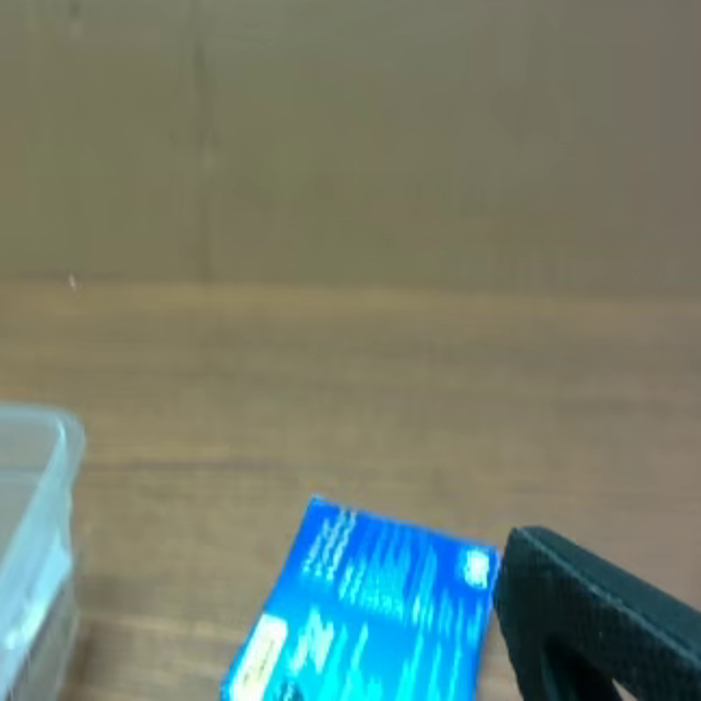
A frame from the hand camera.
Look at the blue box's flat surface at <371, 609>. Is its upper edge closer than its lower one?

nope

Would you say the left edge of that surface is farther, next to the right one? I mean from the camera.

nope

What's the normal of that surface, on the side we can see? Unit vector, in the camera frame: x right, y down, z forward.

x=0.07, y=-0.88, z=-0.46

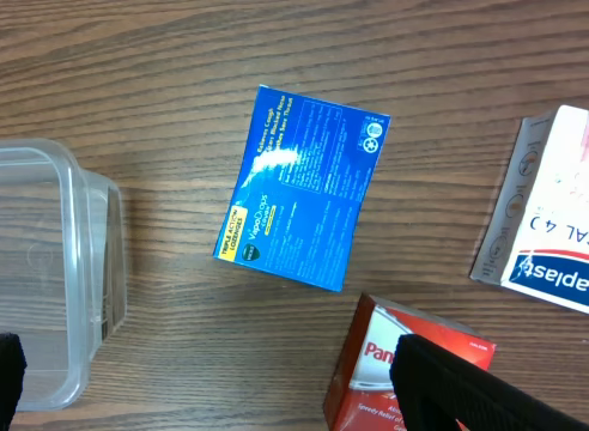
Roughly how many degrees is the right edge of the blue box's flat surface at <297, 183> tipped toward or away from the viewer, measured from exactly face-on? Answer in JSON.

{"direction": "away", "degrees": 6}

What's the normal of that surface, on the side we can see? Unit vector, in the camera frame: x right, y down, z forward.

x=0.10, y=0.00, z=-0.99

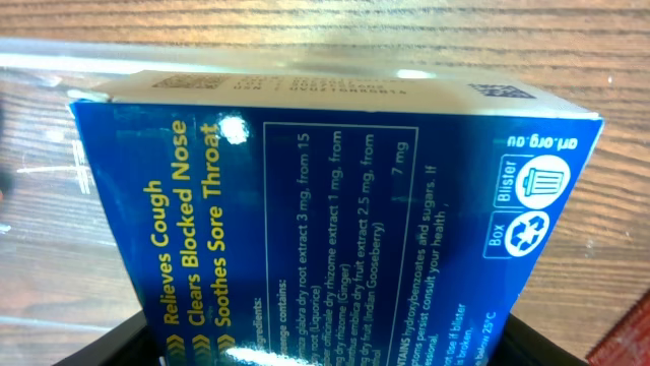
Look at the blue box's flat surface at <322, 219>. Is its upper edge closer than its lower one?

yep

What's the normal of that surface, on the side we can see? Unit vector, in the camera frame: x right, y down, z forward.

x=0.01, y=0.37, z=-0.93

